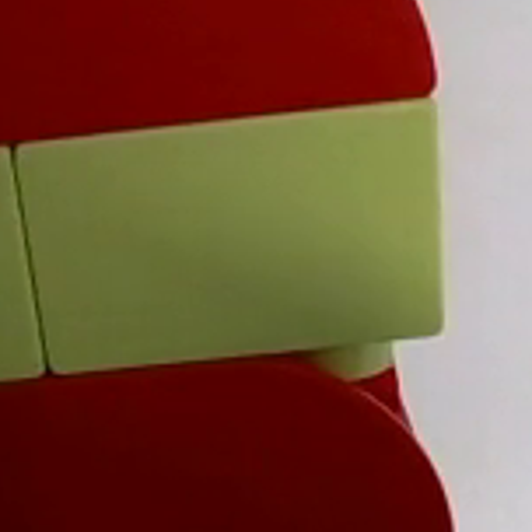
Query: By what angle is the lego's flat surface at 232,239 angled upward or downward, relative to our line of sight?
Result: 19 degrees down
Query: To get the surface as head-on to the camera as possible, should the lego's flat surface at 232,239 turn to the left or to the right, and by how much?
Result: turn it 6 degrees left
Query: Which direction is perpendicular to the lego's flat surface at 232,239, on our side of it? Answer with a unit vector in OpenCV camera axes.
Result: (0.13, 0.35, -0.93)
